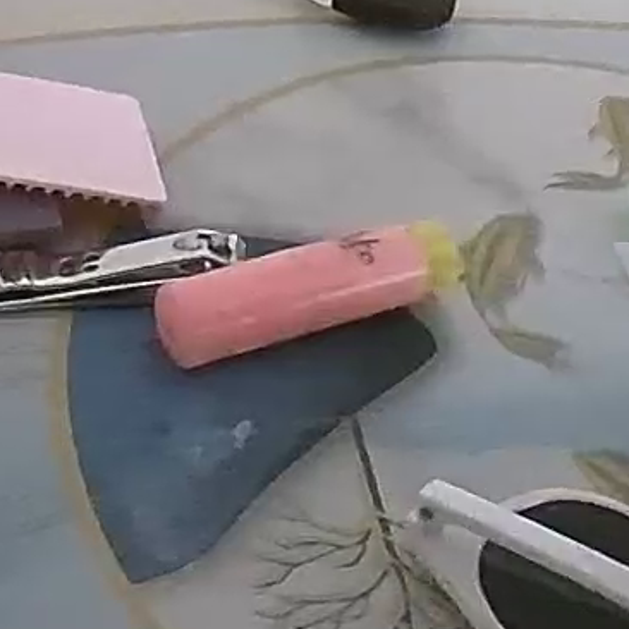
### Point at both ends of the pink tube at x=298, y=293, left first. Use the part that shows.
x=157, y=338 and x=440, y=253

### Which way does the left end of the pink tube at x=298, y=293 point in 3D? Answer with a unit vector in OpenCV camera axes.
[-0.89, 0.28, -0.37]

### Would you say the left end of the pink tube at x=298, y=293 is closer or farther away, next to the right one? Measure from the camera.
closer

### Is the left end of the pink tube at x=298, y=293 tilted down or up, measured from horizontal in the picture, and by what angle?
17 degrees down

